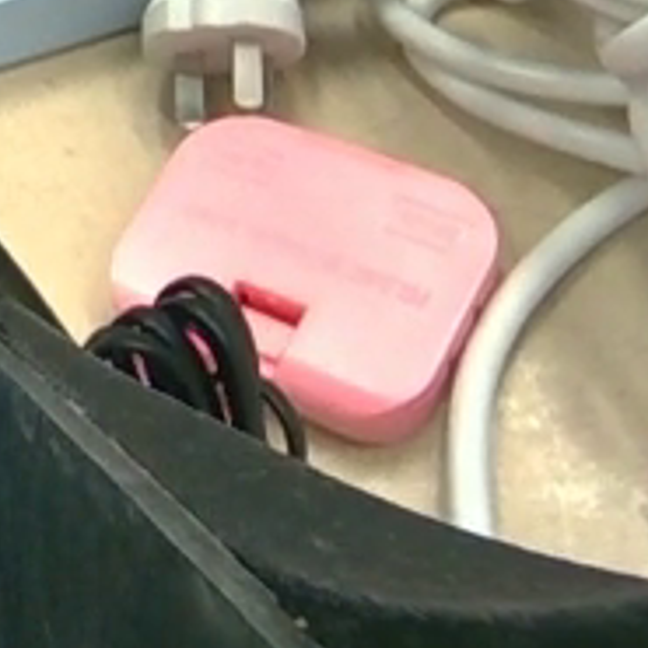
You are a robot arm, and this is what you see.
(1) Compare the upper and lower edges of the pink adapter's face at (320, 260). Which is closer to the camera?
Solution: Lower.
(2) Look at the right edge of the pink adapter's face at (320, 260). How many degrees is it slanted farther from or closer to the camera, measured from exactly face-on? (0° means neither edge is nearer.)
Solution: 1 degree closer.
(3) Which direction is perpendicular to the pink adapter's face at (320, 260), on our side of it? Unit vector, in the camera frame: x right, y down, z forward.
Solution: (-0.01, -0.48, -0.88)
